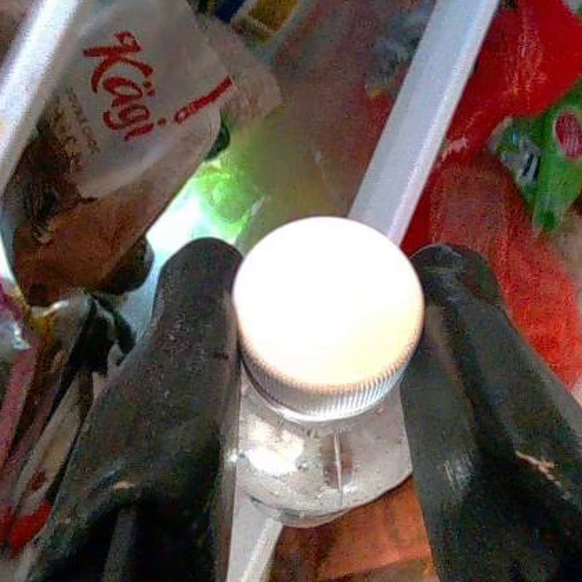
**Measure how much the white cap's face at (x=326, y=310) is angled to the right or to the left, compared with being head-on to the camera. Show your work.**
Normal (right, down, forward): [0.01, -0.37, -0.93]
Result: Right by 4 degrees.

